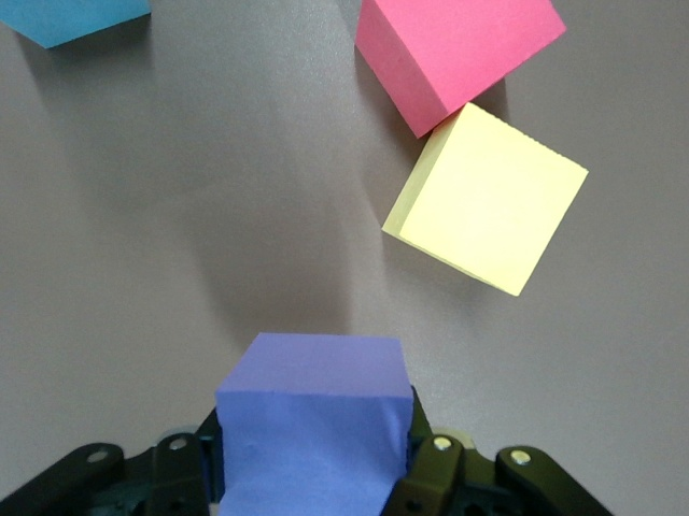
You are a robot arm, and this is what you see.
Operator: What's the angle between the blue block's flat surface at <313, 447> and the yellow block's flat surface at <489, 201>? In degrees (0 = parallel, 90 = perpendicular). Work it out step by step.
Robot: Normal (right, down, forward): [-0.04, 0.10, -0.99]
Other normal: [0.02, 0.11, -0.99]
Result: 3°
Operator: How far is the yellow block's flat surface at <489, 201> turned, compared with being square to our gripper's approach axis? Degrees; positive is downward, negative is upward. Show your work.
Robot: Normal (right, down, forward): [0.02, 0.11, -0.99]
Fingers: [0.01, -0.08, 1.00]
Result: 2
